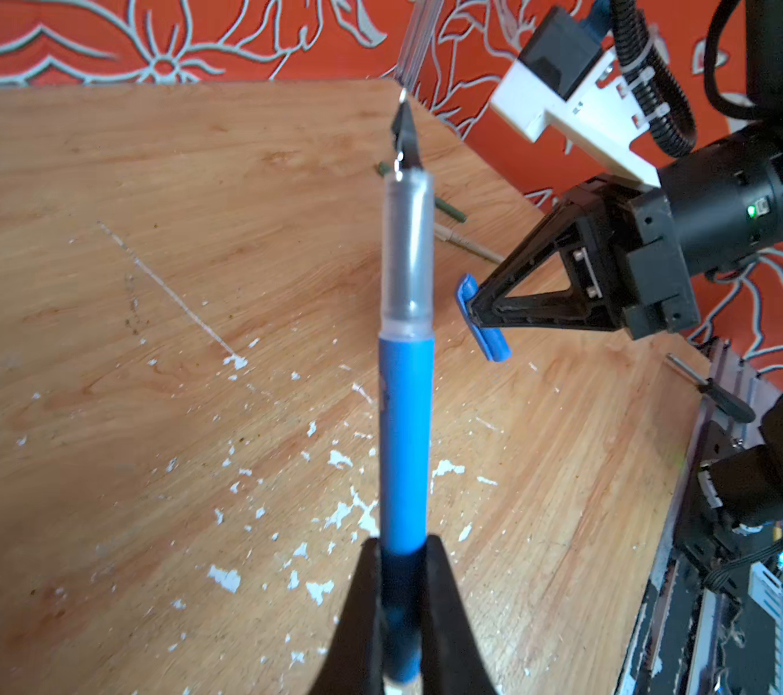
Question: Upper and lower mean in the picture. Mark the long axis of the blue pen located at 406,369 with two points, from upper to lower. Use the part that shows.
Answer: 414,90 and 399,682

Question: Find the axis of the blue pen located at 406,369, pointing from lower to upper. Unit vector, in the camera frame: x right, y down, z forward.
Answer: [0.02, -0.98, -0.18]

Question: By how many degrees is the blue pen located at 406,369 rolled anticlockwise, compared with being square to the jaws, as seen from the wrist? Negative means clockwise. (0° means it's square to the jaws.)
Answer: -2

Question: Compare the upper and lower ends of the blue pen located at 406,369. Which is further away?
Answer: The lower end.

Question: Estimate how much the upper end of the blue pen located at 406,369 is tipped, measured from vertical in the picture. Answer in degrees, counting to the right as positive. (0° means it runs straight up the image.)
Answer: 1

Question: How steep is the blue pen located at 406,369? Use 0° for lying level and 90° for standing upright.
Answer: 44°.

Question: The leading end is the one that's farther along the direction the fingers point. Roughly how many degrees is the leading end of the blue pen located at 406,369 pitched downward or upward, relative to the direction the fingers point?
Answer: 72° upward.

